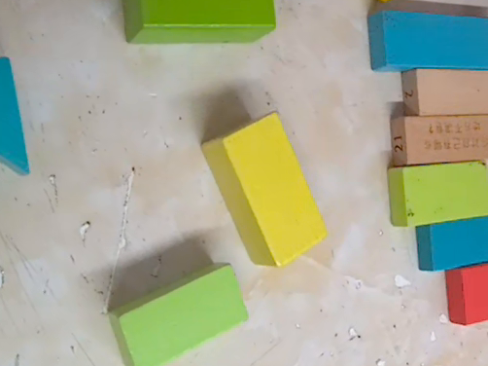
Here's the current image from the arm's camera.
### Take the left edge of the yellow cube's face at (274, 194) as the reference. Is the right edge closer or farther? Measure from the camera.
Farther.

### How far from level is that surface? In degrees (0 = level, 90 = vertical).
1 degree.

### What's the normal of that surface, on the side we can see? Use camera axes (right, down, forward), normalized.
(0.36, -0.05, -0.93)

